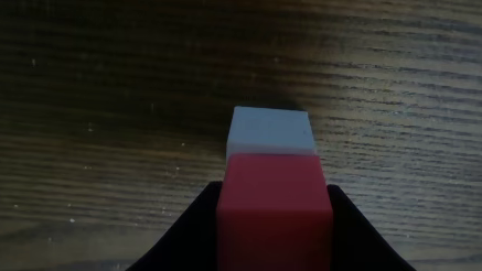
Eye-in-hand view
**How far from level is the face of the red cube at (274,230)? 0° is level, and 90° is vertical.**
6°.

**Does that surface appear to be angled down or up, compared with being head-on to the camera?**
Down.

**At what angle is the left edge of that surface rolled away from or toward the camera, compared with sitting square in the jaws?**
Toward by 5°.

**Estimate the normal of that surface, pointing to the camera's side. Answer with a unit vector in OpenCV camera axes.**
[-0.05, 0.35, -0.94]

